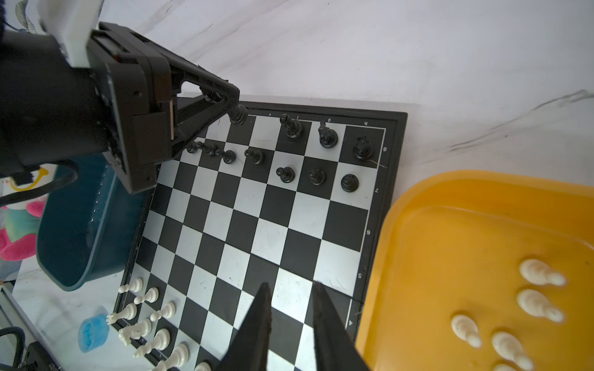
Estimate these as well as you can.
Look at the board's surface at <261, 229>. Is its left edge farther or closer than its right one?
Farther.
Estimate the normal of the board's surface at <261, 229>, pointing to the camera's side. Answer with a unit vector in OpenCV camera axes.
[-0.35, -0.13, -0.93]
